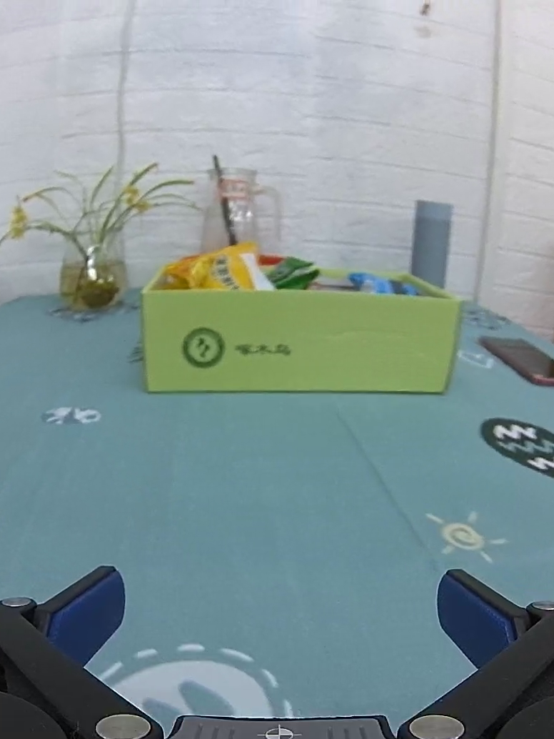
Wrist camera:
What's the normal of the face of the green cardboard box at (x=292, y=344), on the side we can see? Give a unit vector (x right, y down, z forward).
(0.09, 0.32, -0.94)
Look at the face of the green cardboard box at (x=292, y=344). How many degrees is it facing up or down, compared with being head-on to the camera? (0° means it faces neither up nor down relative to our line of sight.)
16 degrees down
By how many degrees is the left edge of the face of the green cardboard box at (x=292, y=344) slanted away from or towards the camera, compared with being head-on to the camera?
7 degrees towards the camera
